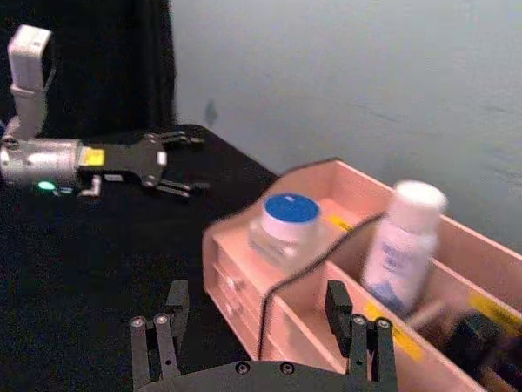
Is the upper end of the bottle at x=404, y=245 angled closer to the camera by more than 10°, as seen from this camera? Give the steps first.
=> Ends: upper x=425, y=183; lower x=382, y=308
Axis, lower to upper (right, down, forward): [0.12, -0.89, -0.43]
Result: yes
